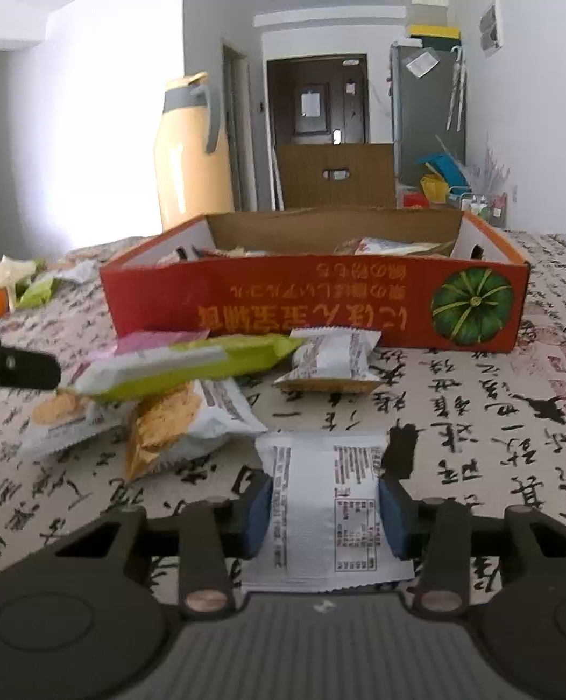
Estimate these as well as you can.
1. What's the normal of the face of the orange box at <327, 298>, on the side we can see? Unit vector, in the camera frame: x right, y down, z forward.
[-0.21, 0.52, -0.83]
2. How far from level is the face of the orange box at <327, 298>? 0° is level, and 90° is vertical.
88 degrees
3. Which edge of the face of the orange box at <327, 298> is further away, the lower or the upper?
lower
